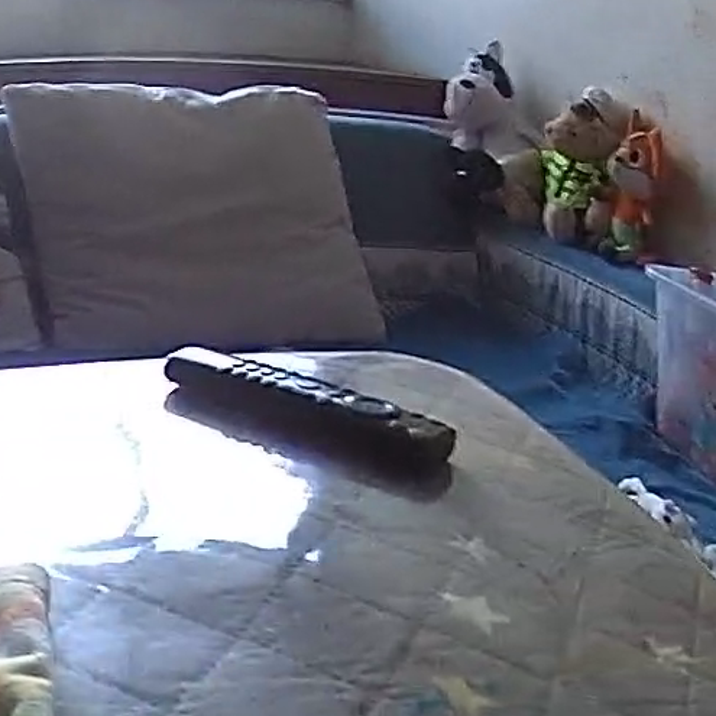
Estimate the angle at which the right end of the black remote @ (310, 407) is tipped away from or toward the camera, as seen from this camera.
27° toward
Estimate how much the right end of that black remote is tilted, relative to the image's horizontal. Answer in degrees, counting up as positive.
-18
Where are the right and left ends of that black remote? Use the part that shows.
(452, 456) and (165, 364)
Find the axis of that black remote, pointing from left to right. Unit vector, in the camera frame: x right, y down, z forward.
x=0.89, y=0.20, z=-0.42
